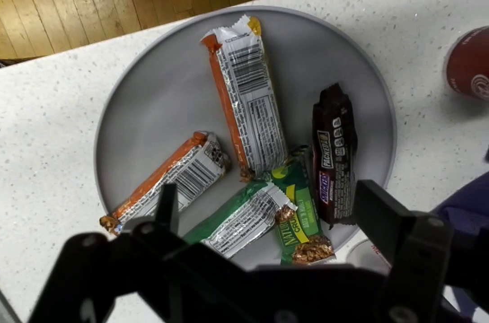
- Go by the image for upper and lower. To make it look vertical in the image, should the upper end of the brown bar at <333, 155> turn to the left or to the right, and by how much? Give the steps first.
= Ends: upper <332, 83>; lower <335, 227>
Result: Turn it to the right by 1 degree.
